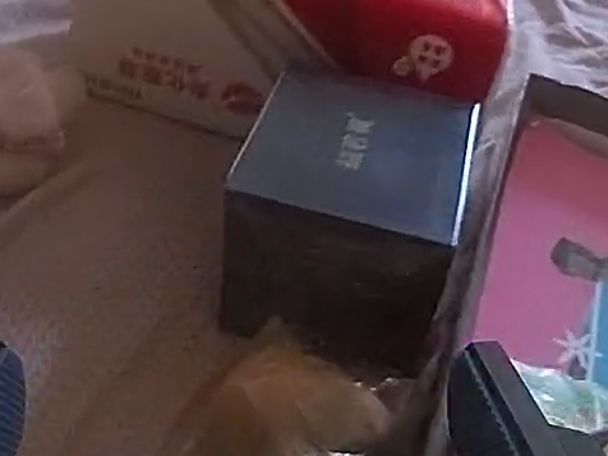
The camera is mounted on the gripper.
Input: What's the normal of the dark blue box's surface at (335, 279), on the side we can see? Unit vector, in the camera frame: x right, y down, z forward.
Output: (-0.24, 0.65, -0.72)
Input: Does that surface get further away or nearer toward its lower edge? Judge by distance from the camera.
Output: further away
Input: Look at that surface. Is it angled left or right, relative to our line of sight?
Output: left
